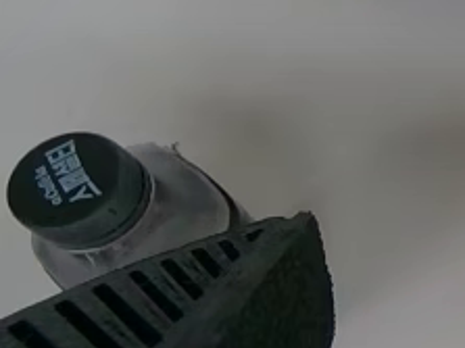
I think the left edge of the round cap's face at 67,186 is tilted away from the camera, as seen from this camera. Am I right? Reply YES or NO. YES
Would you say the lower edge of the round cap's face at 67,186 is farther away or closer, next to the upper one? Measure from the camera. Closer.
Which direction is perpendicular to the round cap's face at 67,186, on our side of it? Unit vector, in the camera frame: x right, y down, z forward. [-0.36, -0.45, -0.82]
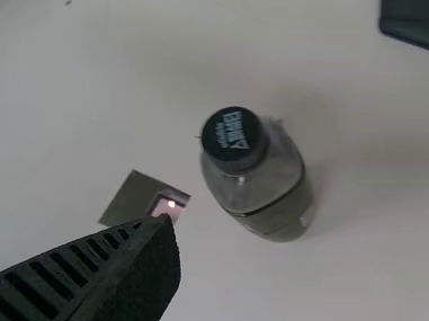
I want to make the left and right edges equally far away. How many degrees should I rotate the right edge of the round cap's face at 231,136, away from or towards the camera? Turn it 18 degrees away from the camera.
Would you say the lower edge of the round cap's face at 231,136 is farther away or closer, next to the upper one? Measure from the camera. Closer.
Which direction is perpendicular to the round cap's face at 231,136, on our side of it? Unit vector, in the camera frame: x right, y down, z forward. [-0.32, -0.40, -0.86]
